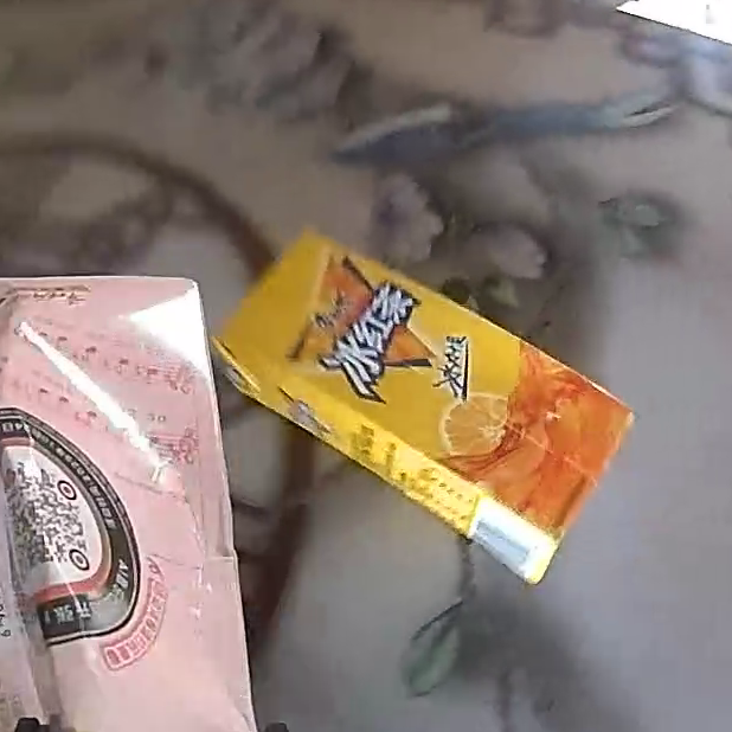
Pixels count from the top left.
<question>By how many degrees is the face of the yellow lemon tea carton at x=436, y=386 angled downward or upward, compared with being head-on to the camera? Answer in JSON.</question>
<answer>{"direction": "up", "degrees": 30}</answer>
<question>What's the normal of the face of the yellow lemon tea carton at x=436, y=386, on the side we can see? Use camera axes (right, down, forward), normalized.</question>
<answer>(-0.07, -0.52, -0.85)</answer>
